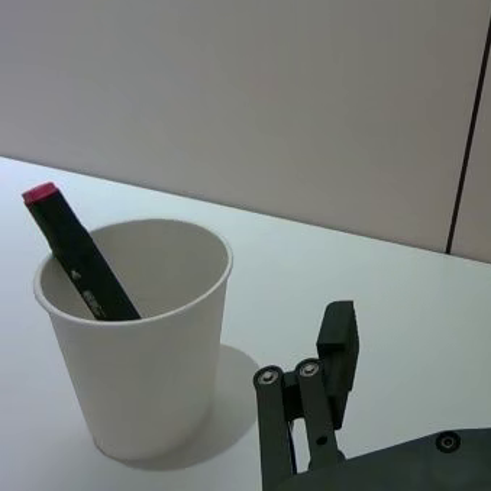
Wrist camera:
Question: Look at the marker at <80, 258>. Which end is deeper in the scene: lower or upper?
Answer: lower

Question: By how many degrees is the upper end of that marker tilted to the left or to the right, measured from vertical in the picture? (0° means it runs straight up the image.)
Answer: 33 deg left

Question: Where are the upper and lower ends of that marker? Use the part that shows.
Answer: <35, 187> and <124, 327>

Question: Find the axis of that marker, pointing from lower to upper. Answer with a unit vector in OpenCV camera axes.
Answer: x=-0.46, y=-0.85, z=-0.26

